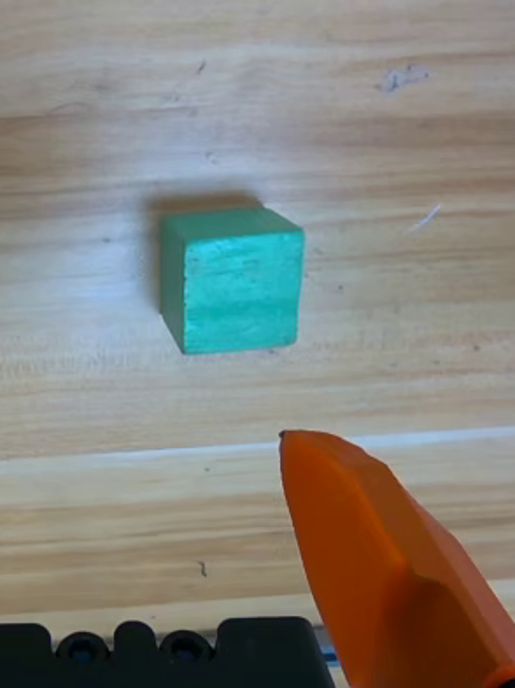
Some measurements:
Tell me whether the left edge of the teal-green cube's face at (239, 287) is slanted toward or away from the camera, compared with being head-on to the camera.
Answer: toward
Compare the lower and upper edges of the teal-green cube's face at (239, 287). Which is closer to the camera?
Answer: upper
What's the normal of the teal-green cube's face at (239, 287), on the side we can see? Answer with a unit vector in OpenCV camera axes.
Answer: [0.30, 0.38, -0.87]
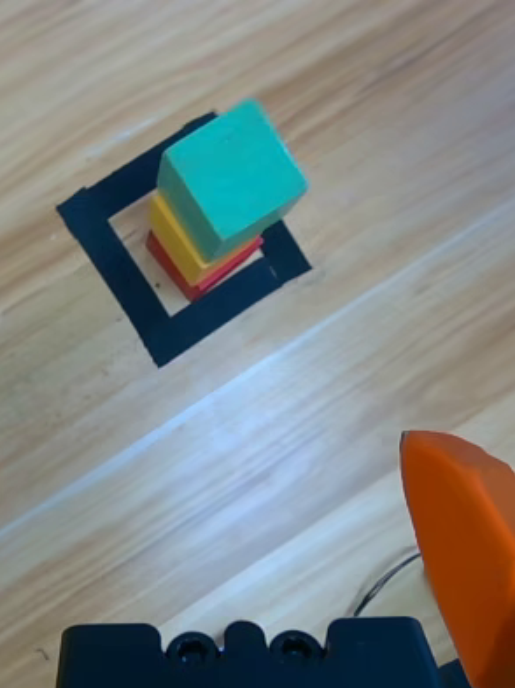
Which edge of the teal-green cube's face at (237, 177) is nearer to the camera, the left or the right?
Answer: left
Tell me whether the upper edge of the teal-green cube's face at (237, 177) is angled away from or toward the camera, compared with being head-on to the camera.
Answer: away
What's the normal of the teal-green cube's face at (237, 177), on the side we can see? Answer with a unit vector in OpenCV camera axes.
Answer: [0.22, -0.08, -0.97]
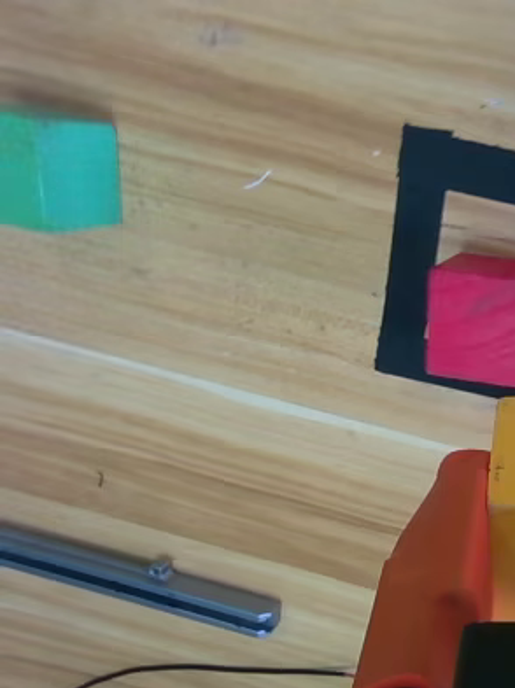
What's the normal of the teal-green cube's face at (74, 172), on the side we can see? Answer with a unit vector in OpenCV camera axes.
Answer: [0.87, 0.19, -0.46]
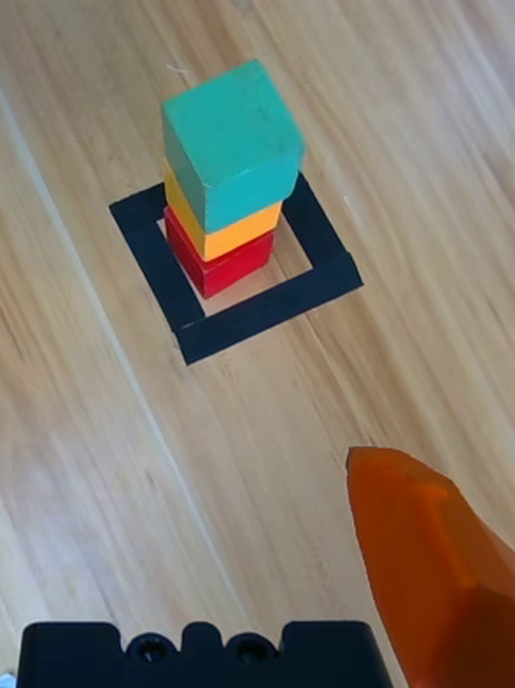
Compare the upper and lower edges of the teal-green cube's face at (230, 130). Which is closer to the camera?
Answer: lower
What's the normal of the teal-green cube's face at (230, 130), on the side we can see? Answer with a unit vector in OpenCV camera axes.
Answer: [0.06, -0.25, -0.97]
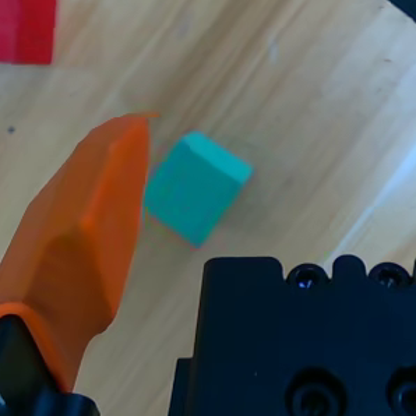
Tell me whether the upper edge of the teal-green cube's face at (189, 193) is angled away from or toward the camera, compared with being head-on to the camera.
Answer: toward
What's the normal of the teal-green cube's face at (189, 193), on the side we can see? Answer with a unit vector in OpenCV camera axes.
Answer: [-0.21, 0.24, -0.95]
